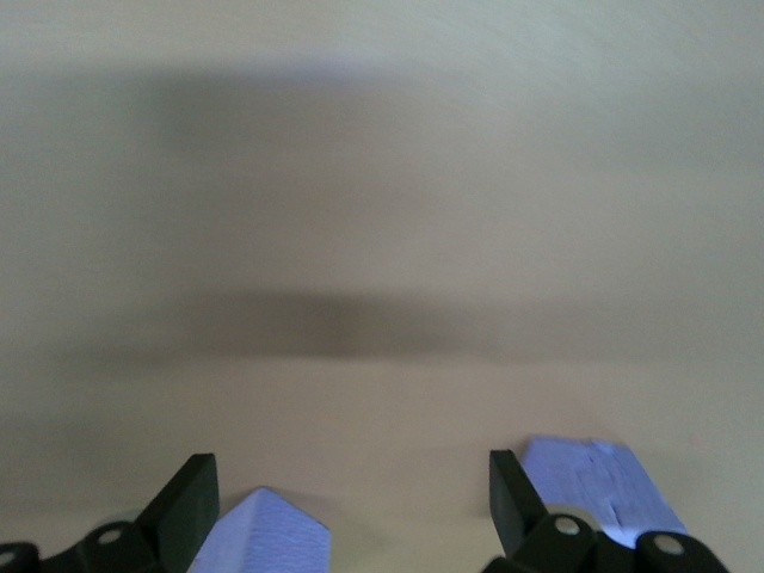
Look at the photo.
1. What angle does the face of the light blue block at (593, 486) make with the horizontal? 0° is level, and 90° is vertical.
87 degrees
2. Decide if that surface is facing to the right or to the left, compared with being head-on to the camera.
right
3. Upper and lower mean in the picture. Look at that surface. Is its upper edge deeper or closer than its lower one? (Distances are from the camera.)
deeper
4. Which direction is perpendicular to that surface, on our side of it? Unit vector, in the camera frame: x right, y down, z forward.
x=0.10, y=-0.87, z=-0.48
